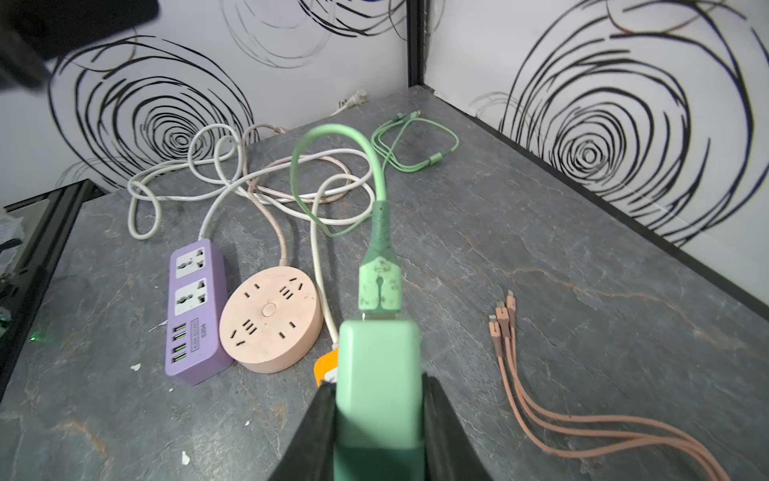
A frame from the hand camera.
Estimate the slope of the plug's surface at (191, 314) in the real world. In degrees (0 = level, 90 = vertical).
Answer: 0 deg
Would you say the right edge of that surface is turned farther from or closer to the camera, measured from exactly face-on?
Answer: closer
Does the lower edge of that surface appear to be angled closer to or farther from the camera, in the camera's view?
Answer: closer
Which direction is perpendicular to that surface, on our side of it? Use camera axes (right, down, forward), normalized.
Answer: [-0.10, -0.64, -0.77]
